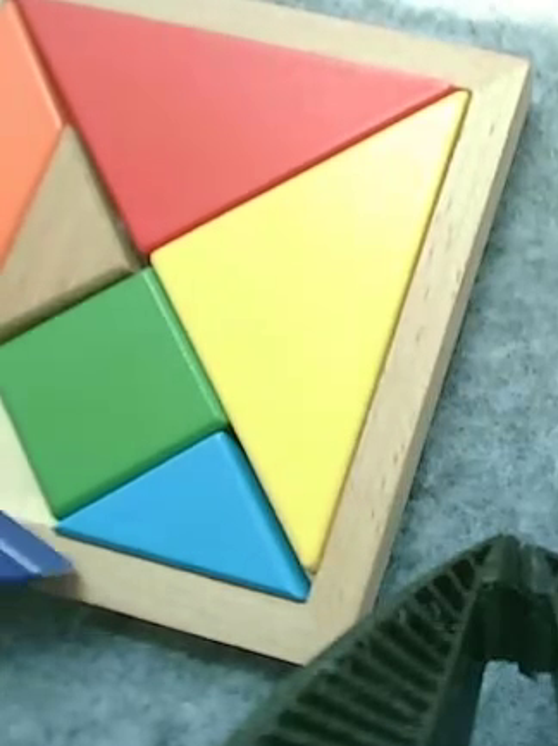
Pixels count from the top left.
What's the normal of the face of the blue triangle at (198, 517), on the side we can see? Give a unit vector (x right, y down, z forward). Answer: x=-0.34, y=-0.23, z=-0.91
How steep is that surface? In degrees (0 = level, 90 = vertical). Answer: 2°
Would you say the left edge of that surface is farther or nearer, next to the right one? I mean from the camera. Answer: farther
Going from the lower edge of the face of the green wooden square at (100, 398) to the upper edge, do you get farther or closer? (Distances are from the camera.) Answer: farther
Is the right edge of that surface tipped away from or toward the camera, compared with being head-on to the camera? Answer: toward
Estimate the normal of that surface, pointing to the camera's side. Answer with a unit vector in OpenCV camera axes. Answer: x=-0.34, y=-0.25, z=-0.90
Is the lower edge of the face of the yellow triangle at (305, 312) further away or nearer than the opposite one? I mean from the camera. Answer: nearer
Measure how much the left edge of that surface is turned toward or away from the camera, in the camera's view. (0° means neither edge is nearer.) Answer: away by 18°
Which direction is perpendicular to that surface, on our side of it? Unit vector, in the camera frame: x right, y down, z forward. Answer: x=-0.33, y=-0.25, z=-0.91
